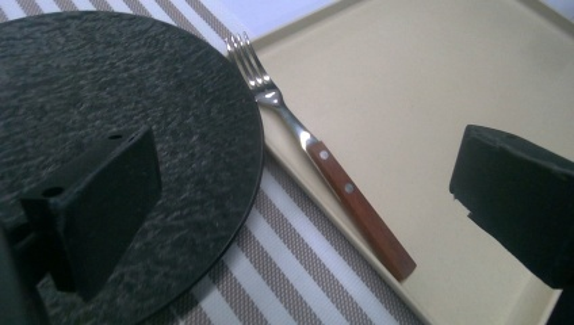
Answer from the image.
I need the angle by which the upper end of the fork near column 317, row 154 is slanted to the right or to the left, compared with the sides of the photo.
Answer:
38 degrees to the left
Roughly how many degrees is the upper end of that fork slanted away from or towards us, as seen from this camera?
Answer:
23 degrees away from us
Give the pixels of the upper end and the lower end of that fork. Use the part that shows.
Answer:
column 226, row 39 and column 411, row 274
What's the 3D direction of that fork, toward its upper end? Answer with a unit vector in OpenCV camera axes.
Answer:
x=-0.55, y=-0.76, z=0.36
